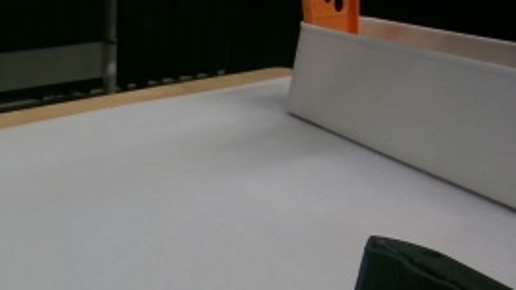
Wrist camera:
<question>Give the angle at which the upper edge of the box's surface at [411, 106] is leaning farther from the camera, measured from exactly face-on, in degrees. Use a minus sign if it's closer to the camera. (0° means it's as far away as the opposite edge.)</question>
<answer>-10</answer>
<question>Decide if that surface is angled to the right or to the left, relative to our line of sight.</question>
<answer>left</answer>
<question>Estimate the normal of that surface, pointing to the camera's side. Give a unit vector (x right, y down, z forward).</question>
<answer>(-0.69, 0.21, -0.69)</answer>
